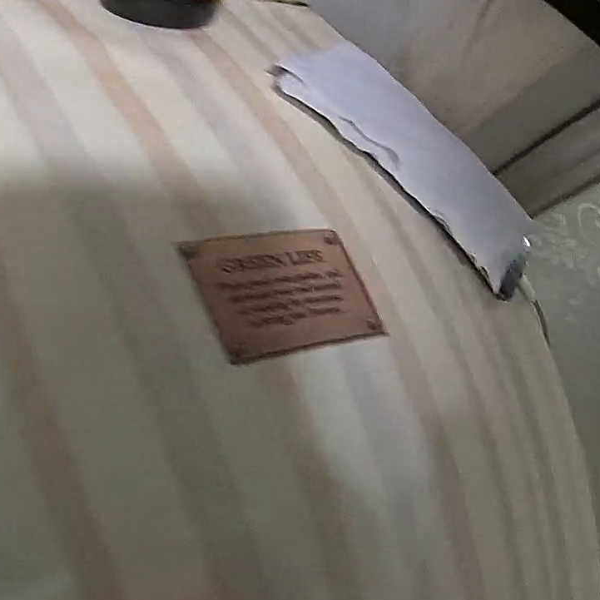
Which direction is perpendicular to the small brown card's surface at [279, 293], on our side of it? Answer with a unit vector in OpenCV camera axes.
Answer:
[0.49, -0.43, -0.76]
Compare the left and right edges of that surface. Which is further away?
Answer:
The right edge
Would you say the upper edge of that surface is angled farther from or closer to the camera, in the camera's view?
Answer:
Farther from the camera
